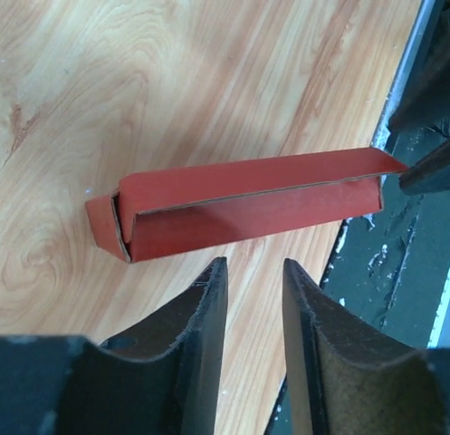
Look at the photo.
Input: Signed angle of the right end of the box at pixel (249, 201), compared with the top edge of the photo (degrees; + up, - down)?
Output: 11
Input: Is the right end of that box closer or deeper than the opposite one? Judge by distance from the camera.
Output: Deeper.
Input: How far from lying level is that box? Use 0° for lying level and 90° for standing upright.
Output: 3 deg.
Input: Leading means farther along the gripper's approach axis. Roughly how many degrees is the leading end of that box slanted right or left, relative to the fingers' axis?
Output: 61 deg right.
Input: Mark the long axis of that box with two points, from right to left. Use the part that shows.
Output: (407, 172) and (90, 231)
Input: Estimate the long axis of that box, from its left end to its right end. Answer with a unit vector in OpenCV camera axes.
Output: [0.88, -0.18, 0.44]
